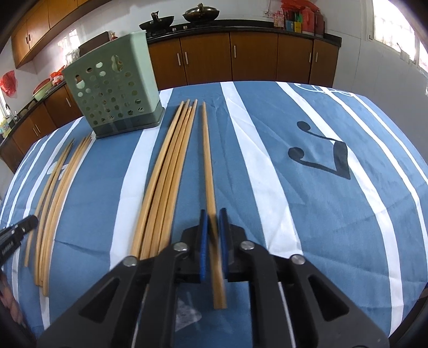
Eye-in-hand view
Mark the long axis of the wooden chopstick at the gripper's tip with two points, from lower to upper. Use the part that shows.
(220, 309) and (203, 101)
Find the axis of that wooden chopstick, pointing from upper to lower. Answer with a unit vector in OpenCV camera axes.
[0.08, 0.78, -0.63]
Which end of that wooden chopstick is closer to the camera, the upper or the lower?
the lower end
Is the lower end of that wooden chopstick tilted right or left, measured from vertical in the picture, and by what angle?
right by 5 deg
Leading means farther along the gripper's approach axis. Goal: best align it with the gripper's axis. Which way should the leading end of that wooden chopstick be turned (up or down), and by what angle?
turn it down by 36 deg
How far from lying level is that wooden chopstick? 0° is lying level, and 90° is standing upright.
1 deg
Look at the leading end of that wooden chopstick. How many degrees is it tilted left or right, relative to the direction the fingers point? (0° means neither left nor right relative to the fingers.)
left by 6 deg
